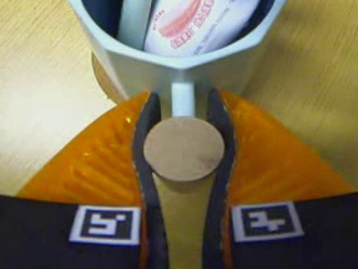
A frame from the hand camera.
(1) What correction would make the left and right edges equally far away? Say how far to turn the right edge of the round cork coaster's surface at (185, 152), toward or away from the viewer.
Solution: Turn it 6 deg away from the viewer
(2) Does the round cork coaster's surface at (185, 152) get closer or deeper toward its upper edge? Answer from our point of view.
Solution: Deeper
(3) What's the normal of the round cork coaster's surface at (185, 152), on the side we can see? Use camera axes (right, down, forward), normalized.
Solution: (-0.11, -0.29, -0.95)
